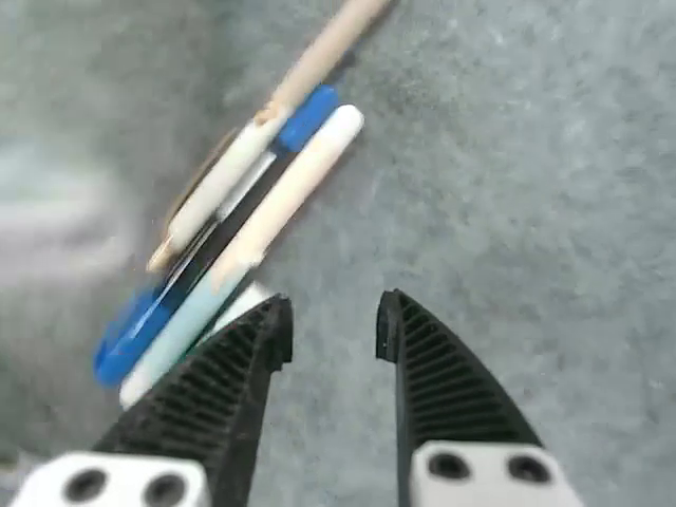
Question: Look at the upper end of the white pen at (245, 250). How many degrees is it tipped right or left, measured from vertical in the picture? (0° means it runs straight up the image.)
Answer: Right by 38°

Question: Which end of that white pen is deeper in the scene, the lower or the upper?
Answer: Lower

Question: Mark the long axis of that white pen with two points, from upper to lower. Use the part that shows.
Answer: (356, 108) and (122, 405)

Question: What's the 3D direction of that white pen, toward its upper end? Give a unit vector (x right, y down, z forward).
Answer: x=0.63, y=-0.77, z=-0.09

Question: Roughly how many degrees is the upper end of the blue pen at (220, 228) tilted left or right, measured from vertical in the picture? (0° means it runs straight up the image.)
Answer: Right by 39°

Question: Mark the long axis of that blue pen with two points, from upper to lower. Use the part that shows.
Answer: (333, 89) and (96, 380)

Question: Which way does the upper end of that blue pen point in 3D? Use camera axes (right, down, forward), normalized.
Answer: x=0.64, y=-0.77, z=-0.05

